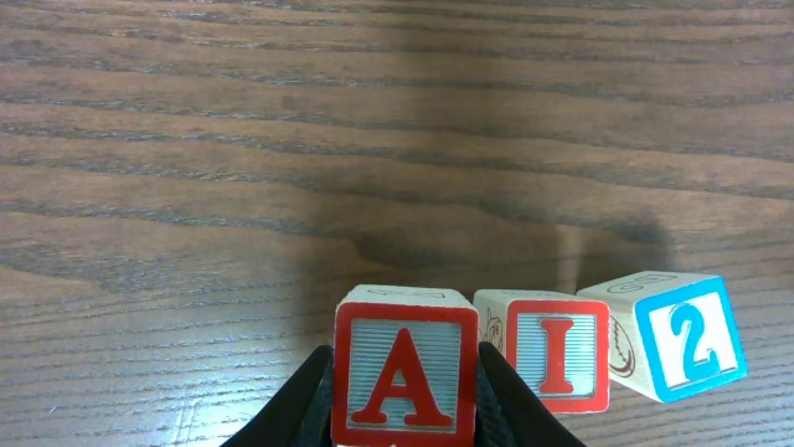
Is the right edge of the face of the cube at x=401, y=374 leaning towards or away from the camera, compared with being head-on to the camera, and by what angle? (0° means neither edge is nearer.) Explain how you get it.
Normal (right, down, forward): (0.05, -0.14, -0.99)
Result: 4° away.
